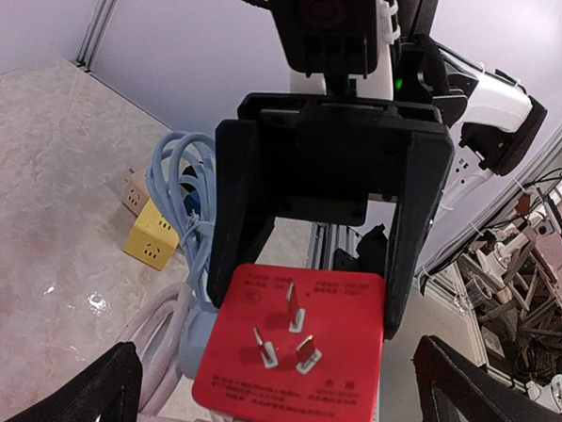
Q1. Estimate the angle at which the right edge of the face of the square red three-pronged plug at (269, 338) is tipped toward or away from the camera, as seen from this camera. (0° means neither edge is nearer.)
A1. 11° toward

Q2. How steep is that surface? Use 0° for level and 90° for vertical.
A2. 43°

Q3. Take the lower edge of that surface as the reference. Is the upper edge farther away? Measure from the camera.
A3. yes

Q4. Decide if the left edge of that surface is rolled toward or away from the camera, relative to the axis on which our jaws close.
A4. away

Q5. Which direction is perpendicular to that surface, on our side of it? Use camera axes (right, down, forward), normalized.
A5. [-0.16, -0.68, -0.72]

